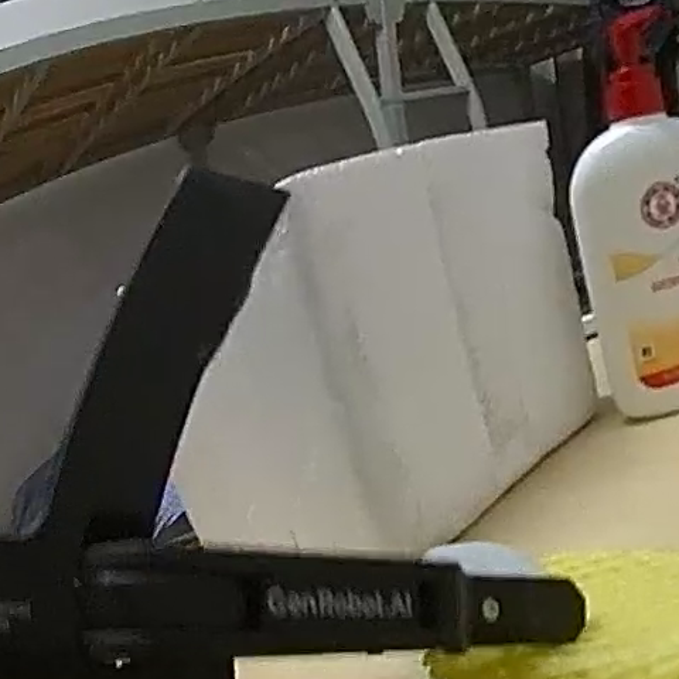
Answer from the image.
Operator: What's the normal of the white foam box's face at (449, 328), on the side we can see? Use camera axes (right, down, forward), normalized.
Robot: [0.64, -0.16, -0.76]
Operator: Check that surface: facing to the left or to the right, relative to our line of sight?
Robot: To the right
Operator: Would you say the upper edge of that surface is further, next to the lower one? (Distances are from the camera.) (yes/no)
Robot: Yes
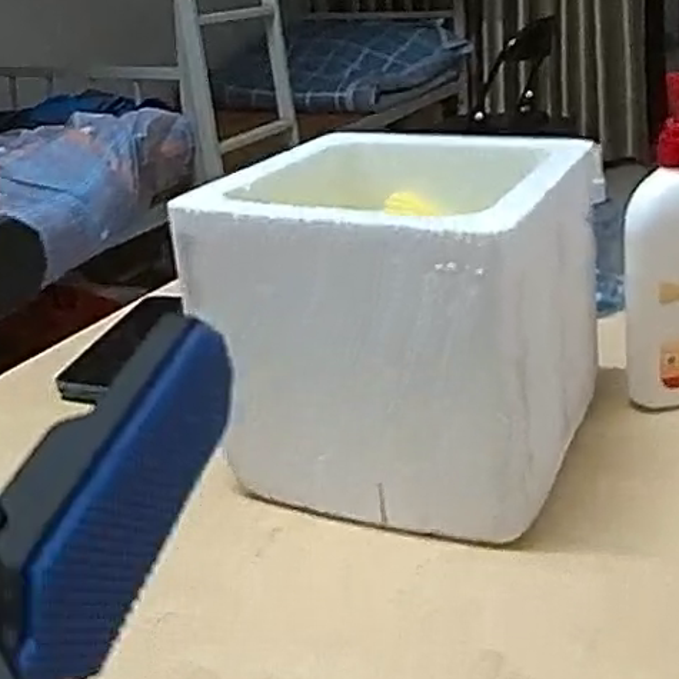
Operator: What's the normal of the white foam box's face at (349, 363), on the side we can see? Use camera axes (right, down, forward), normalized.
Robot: [-0.45, 0.41, -0.79]
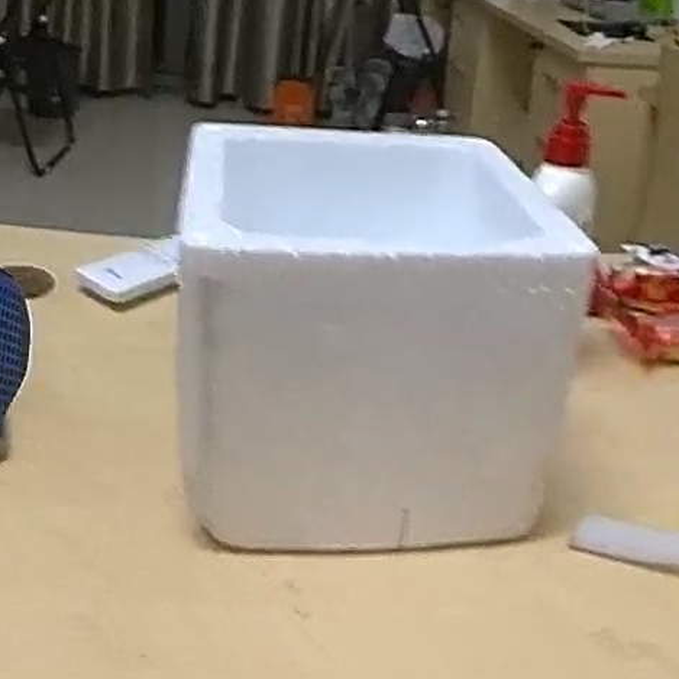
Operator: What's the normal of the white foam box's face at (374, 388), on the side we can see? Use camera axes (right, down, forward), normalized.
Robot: [0.12, 0.49, -0.86]
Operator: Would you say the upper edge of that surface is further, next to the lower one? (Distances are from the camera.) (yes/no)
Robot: No
